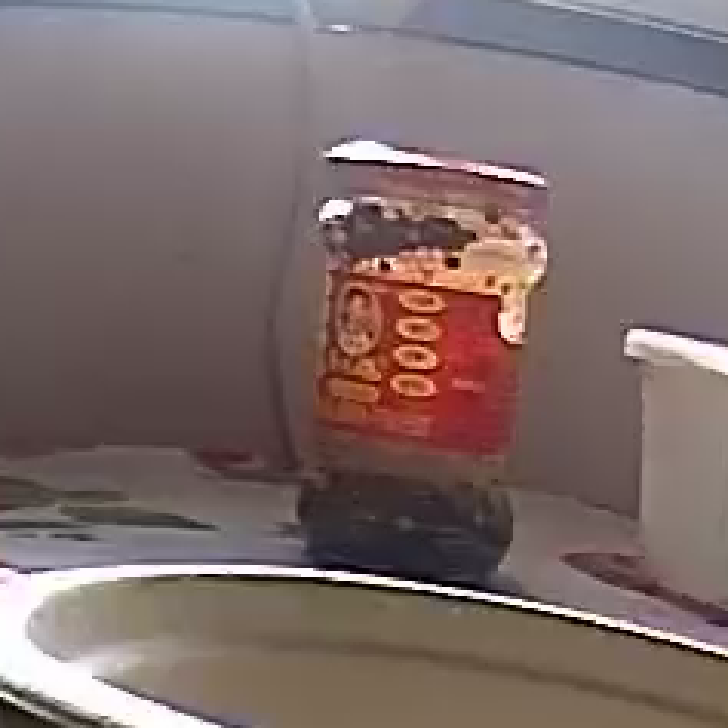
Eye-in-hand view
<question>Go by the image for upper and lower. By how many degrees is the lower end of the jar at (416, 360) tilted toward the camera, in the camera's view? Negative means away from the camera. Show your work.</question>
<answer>Ends: lower (398, 574); upper (430, 149)
Axis, upper to lower (right, down, forward): (-0.09, 0.99, 0.08)
Result: -5</answer>
